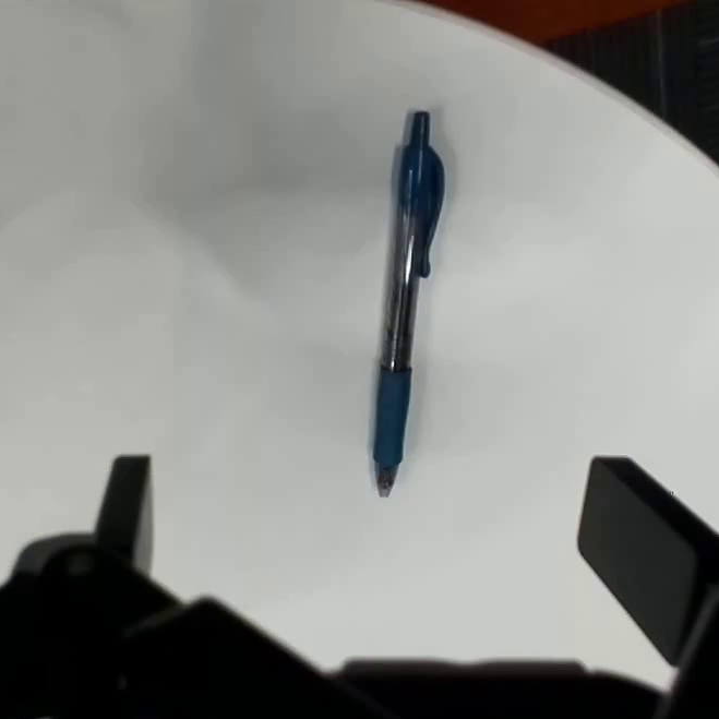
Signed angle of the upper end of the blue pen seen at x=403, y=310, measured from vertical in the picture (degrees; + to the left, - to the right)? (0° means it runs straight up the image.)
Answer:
-8
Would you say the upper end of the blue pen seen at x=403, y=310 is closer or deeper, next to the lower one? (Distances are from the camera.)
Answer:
Closer.
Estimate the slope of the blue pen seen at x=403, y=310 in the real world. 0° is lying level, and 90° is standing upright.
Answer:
1°.
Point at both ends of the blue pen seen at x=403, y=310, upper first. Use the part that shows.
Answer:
x=430, y=112 and x=378, y=496
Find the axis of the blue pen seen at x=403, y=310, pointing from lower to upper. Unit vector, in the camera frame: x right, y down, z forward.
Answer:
(0.10, -0.93, -0.35)
